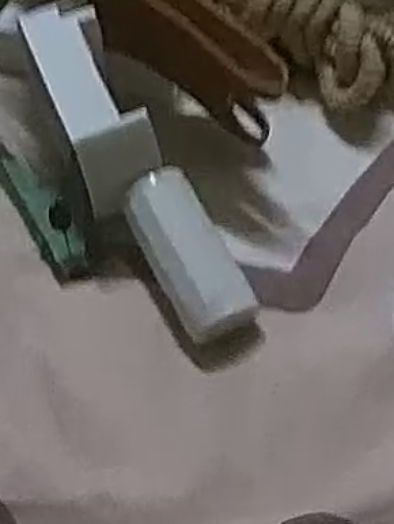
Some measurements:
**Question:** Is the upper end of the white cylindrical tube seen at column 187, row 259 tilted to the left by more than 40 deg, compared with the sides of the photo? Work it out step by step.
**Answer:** Ends: upper column 145, row 175; lower column 231, row 342
Result: no

